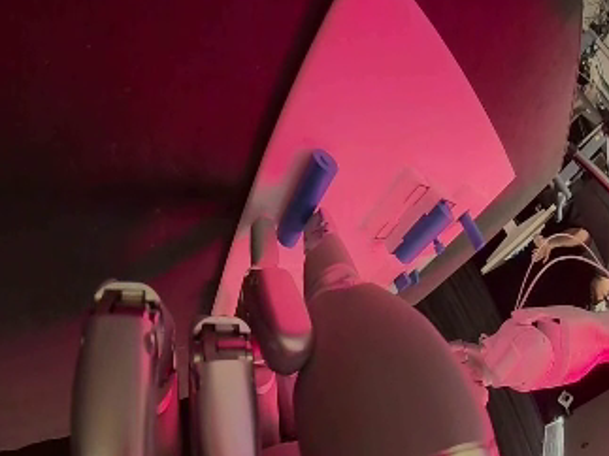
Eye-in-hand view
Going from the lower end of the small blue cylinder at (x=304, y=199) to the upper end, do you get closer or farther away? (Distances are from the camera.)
closer
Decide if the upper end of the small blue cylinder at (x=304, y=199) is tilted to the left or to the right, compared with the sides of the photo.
right
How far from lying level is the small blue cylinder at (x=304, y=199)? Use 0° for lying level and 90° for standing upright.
2°
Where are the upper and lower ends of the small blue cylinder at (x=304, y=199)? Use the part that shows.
(x=328, y=155) and (x=281, y=242)
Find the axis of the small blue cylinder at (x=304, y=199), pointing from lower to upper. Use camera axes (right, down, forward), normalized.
[0.45, -0.63, -0.64]
